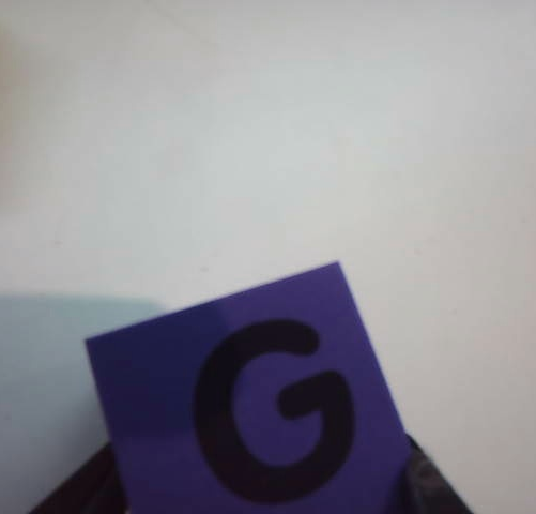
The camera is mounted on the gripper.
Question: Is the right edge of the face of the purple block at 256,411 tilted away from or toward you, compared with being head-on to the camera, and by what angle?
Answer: 6 degrees away

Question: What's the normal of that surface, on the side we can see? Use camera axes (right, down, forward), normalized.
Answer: [0.13, -0.26, -0.96]

